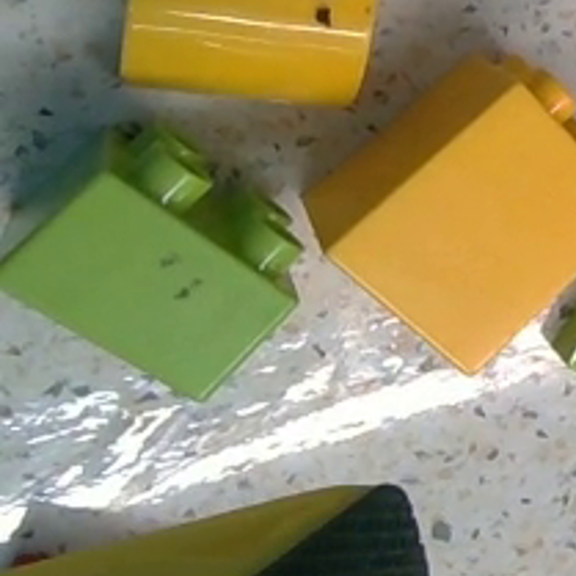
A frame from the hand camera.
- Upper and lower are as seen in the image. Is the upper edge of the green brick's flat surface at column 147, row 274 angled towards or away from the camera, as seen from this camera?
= towards
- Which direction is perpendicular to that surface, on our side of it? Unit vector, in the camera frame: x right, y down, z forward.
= x=0.08, y=0.32, z=-0.94
